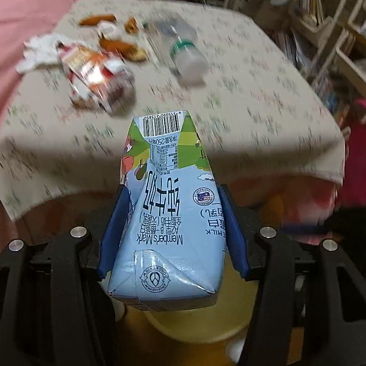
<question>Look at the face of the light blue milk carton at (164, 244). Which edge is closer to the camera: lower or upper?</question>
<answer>The lower edge.</answer>
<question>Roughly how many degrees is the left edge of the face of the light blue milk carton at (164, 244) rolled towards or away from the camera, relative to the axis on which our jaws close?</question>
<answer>Away from the camera by 5°.</answer>
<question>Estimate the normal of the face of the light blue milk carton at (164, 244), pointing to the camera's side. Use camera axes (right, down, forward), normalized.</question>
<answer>(-0.03, -0.67, -0.74)</answer>
